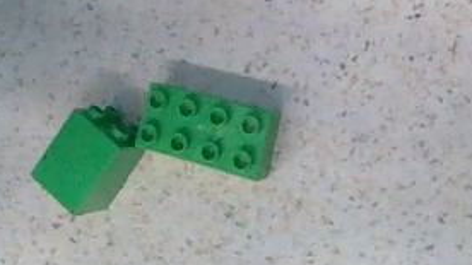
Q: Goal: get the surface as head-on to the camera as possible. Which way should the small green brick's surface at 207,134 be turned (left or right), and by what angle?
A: Turn it right by 21°.
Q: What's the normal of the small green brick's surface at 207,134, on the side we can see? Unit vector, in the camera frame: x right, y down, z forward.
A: x=-0.33, y=0.01, z=-0.95
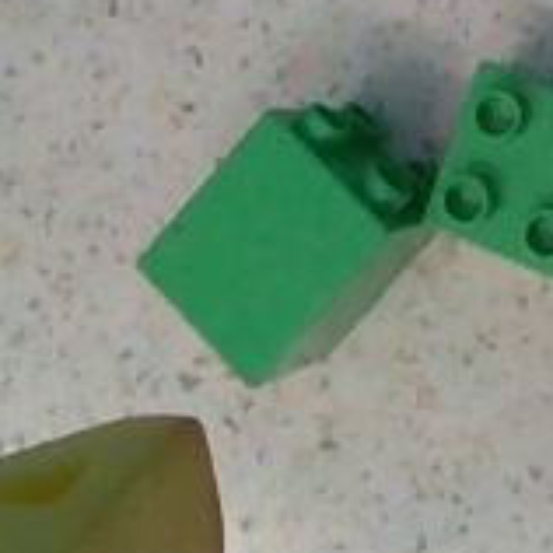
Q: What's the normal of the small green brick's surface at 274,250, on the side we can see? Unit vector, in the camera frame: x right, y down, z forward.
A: x=-0.44, y=0.11, z=-0.89
